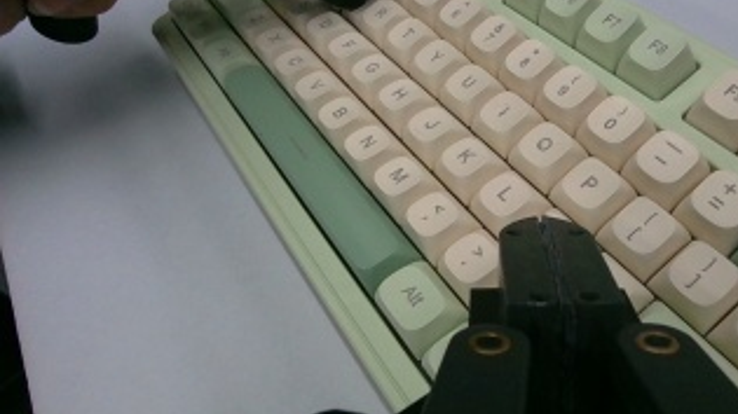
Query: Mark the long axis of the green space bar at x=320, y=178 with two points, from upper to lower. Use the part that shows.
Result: x=237, y=67 and x=395, y=277
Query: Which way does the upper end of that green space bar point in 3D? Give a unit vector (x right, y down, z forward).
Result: [-0.47, -0.60, 0.64]
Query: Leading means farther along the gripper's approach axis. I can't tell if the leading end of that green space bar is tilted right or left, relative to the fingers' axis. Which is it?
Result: left
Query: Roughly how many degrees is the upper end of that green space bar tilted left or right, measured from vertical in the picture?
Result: 37° left
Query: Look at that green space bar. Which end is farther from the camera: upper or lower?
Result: upper
